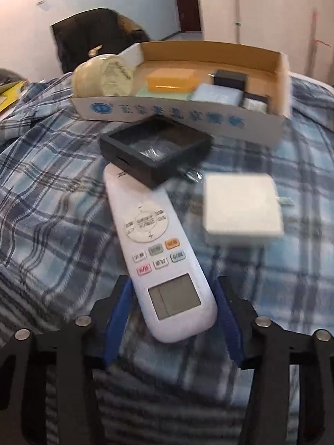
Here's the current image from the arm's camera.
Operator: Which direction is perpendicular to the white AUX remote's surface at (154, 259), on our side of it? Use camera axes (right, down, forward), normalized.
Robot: [-0.14, -0.47, -0.87]
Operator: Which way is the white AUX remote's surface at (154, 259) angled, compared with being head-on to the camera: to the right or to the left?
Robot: To the left
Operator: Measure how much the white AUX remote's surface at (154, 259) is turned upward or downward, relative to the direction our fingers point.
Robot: Upward by 42°
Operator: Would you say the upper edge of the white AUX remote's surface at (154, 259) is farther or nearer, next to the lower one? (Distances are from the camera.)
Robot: Farther
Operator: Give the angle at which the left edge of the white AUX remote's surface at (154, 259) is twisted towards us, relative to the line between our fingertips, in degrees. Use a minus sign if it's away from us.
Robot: -7
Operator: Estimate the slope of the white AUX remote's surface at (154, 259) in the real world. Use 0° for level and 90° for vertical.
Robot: 1°
